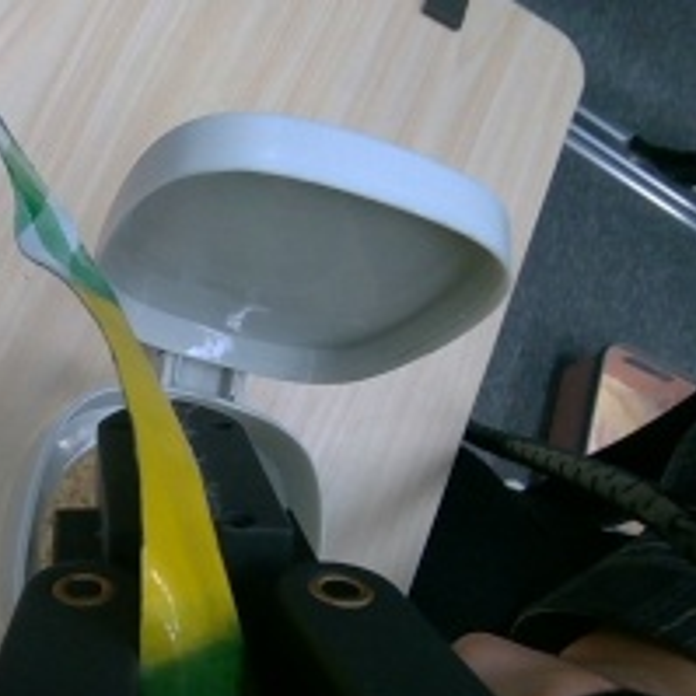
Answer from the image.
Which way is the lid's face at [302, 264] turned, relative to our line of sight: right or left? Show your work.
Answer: Normal (right, down, forward): x=-0.08, y=0.91, z=-0.41
Result: Left
